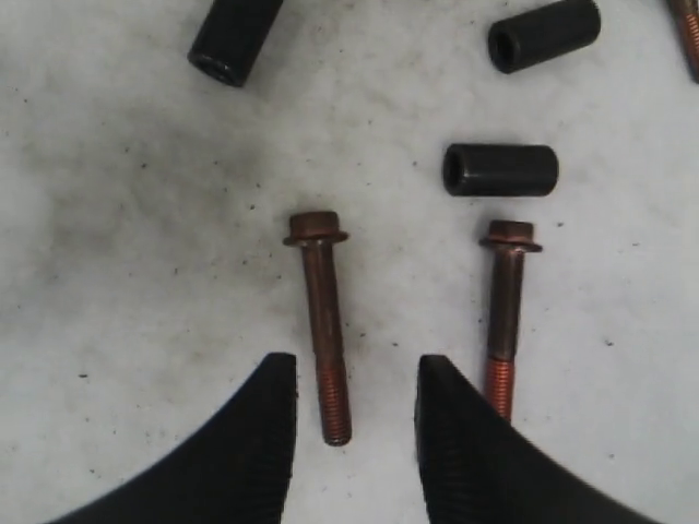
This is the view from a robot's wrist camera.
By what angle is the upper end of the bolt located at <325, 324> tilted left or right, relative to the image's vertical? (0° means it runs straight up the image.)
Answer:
left by 6°
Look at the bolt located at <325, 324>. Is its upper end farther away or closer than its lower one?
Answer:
closer
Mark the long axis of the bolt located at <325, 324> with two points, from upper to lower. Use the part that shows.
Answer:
<314, 212> and <337, 446>
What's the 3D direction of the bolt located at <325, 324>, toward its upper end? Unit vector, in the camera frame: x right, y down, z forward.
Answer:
x=-0.09, y=-0.98, z=-0.16
